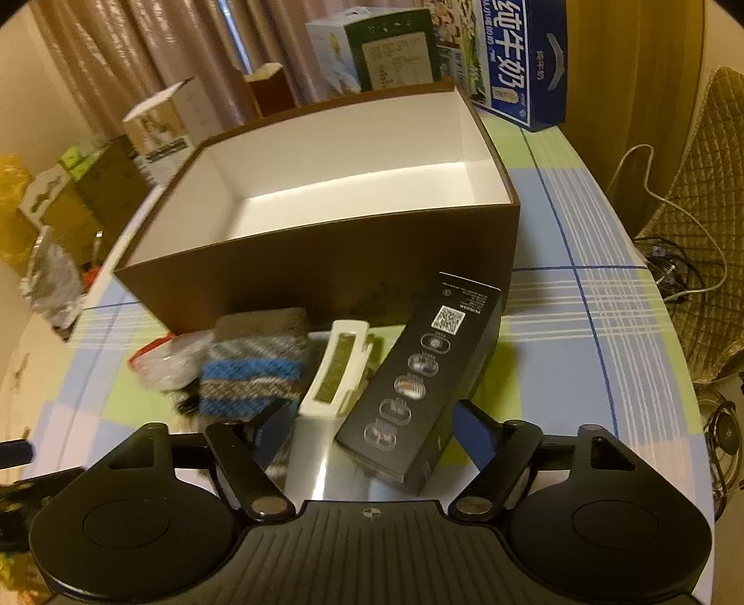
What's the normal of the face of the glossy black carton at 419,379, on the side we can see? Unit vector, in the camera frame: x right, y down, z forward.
x=-0.19, y=-0.60, z=-0.78

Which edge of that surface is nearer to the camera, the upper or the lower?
Lower

